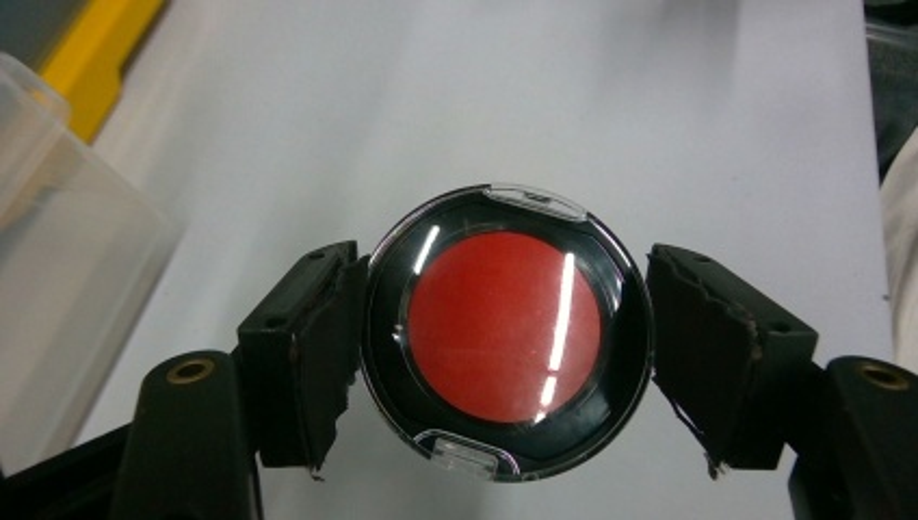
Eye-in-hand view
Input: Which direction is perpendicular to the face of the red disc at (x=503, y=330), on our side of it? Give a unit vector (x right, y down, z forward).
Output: (0.03, -0.41, -0.91)
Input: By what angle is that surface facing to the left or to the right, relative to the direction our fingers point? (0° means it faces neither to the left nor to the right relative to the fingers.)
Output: Right by 2°
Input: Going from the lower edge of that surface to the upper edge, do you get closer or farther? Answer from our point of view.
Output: Farther
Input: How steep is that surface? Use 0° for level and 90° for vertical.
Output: 3°
